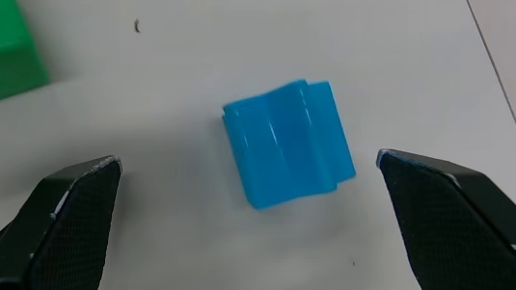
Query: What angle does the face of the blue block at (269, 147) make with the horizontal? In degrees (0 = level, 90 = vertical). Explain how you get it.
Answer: Normal (right, down, forward): x=0.09, y=-0.03, z=-1.00
Up: x=0.38, y=-0.20, z=-0.90
Result: 20 degrees
